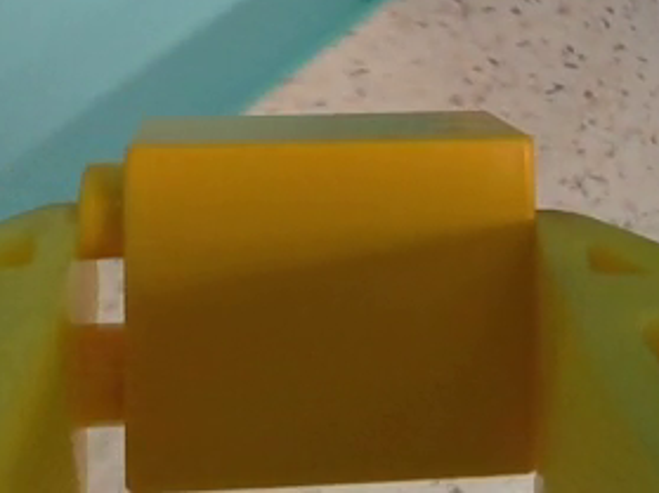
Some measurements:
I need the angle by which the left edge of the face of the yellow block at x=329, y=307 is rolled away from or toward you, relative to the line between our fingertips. toward me by 4 deg
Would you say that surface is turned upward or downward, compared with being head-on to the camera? downward
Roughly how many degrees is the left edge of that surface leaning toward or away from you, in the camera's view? toward me by 5 deg
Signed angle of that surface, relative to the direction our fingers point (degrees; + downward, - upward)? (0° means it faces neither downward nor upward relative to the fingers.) -30
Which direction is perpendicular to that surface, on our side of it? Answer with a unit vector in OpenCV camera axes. [0.09, 0.28, -0.95]
